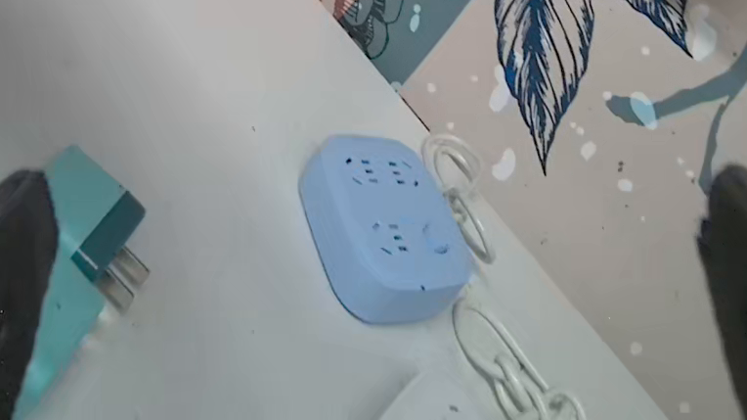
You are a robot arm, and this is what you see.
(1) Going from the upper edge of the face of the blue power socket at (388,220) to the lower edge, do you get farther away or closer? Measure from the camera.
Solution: closer
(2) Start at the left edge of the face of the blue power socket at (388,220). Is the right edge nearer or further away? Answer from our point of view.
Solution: further away
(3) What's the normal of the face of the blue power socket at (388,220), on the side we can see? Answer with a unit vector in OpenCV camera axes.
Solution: (0.56, -0.59, -0.58)
